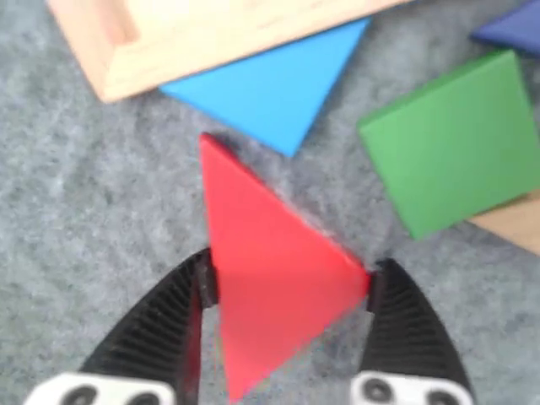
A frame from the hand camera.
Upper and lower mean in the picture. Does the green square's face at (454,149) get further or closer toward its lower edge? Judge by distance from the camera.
Further.
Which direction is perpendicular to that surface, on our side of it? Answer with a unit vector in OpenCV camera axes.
[0.00, 0.48, -0.88]
